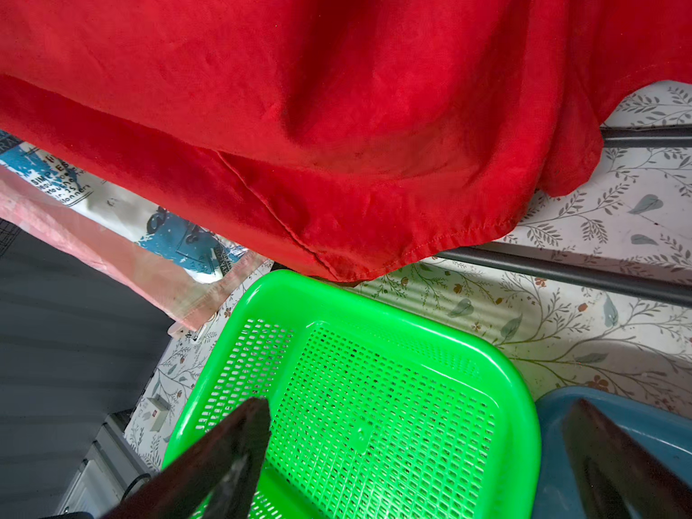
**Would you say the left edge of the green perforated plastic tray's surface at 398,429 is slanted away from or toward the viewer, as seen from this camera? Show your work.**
Normal (right, down, forward): x=-0.60, y=-0.36, z=-0.71
Result: Away.

